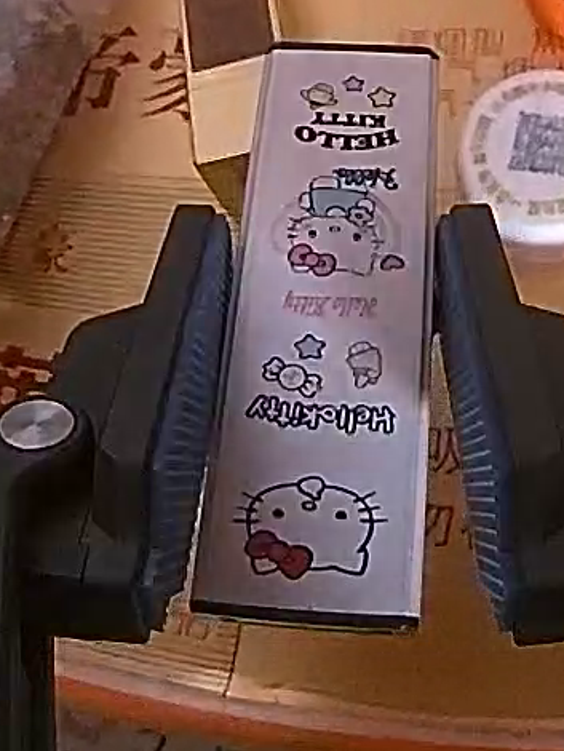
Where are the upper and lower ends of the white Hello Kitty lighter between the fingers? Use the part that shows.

(349,43) and (311,624)

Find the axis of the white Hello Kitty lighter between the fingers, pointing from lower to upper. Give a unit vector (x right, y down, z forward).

(0.08, -0.96, 0.27)

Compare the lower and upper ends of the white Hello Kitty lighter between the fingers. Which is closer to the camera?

lower

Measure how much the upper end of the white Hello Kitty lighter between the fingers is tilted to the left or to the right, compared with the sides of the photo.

4° right

